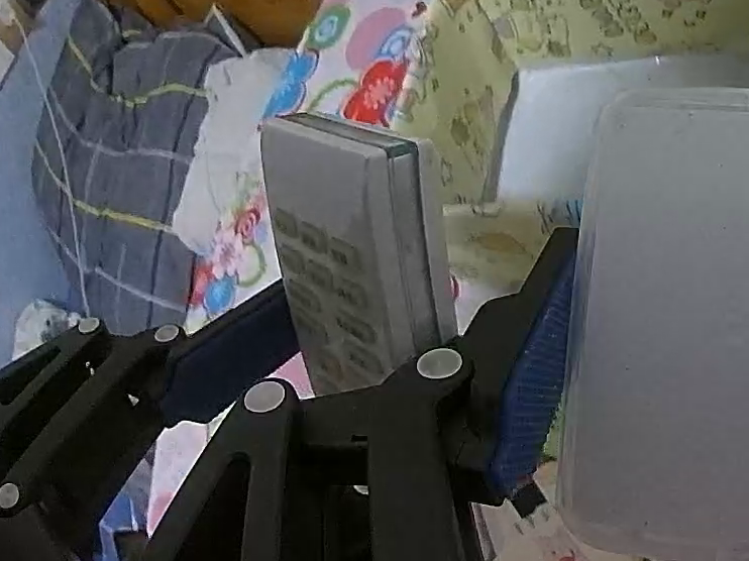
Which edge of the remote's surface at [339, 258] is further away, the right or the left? Left.
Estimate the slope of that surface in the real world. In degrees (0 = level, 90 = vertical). 43 degrees.
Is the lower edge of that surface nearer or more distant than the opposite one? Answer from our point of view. More distant.
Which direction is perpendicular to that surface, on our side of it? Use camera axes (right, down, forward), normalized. [-0.74, 0.37, -0.57]
